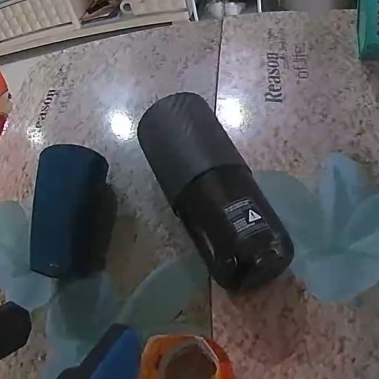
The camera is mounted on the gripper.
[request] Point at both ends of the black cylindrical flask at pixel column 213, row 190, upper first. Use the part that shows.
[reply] column 162, row 98 and column 268, row 282
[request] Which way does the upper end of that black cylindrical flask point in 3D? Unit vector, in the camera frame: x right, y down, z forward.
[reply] (-0.42, -0.76, 0.49)
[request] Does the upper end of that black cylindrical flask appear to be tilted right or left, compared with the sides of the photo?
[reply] left
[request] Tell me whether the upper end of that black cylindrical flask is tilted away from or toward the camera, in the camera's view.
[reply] away
